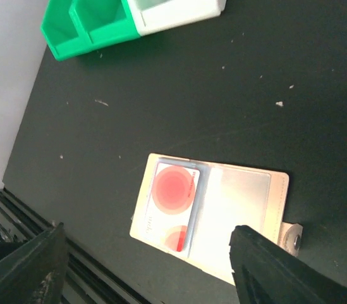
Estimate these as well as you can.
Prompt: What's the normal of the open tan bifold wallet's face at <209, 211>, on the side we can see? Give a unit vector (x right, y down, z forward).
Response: (-0.51, -0.24, -0.83)

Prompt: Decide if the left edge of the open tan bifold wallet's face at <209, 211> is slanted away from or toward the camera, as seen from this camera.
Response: away

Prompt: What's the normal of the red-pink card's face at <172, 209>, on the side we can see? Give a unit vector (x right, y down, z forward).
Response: (-0.55, -0.23, -0.80)

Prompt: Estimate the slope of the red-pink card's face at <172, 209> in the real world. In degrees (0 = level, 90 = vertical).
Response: 0°

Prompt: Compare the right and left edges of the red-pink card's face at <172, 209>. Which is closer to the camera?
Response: right

